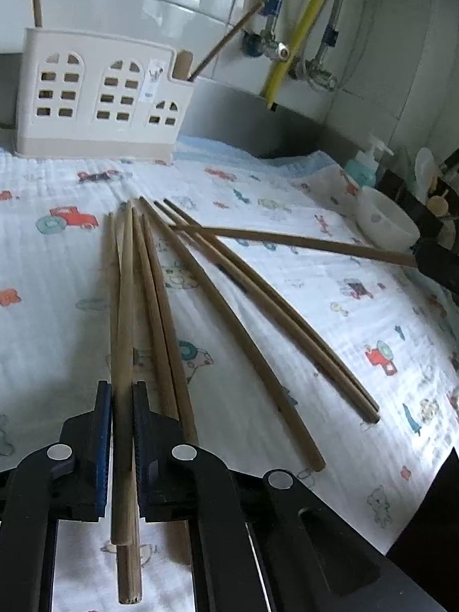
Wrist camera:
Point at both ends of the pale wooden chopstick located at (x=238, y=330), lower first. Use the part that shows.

(x=320, y=470) and (x=140, y=197)

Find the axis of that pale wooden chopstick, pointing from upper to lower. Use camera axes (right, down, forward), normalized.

x=0.53, y=0.74, z=-0.40

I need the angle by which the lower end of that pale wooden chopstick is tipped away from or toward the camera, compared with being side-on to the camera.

26 deg toward the camera.

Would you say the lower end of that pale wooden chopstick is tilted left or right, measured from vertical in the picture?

Right.

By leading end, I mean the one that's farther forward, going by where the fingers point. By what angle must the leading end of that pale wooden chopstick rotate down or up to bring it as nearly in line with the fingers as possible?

Turn it 38 deg down.

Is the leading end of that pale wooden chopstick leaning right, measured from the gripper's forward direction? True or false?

False.

